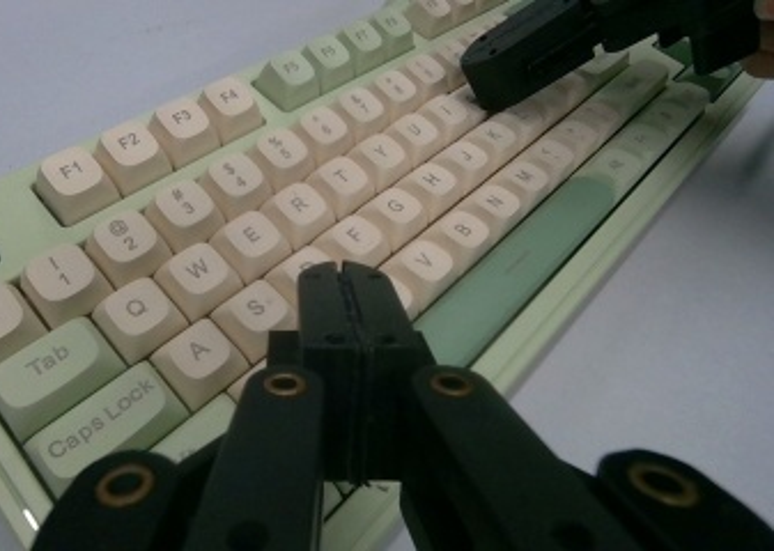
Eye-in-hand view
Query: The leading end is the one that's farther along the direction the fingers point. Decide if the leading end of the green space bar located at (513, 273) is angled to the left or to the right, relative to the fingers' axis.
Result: to the right
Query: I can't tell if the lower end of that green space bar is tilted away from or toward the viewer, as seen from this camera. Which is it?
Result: toward the viewer
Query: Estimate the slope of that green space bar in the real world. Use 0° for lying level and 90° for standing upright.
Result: 0°
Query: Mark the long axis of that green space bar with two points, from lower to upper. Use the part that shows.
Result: (433, 355) and (603, 179)
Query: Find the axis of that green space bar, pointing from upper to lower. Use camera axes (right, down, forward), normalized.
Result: (-0.62, 0.53, -0.58)
